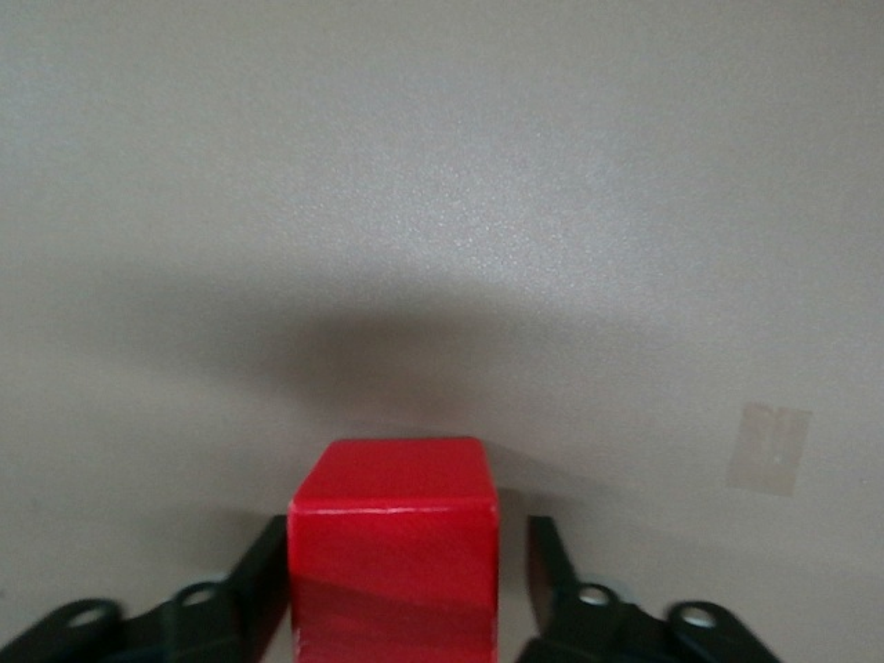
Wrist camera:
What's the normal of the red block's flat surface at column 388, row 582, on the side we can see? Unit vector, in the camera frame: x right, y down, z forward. [0.02, 0.13, -0.99]
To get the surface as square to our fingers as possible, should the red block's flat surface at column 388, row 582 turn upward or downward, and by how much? turn it 3 deg upward
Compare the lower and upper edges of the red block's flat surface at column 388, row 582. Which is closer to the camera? the upper edge
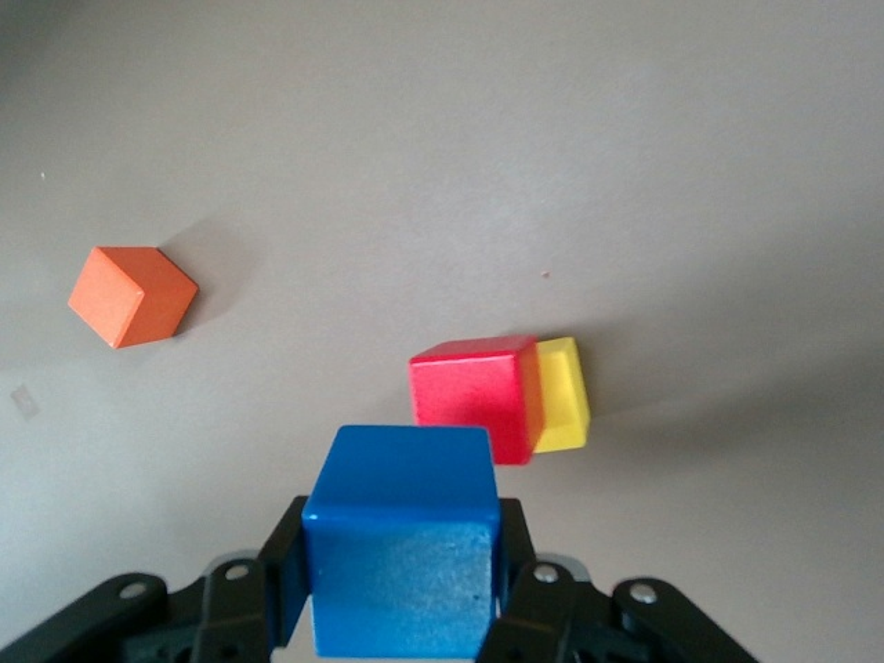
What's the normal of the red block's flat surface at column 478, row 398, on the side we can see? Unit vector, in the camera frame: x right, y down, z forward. [-0.22, 0.18, -0.96]
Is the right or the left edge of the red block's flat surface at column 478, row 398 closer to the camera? the right edge
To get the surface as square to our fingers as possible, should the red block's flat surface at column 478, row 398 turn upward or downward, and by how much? turn it 4 deg upward
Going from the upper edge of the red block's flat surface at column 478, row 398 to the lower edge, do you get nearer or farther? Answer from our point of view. farther
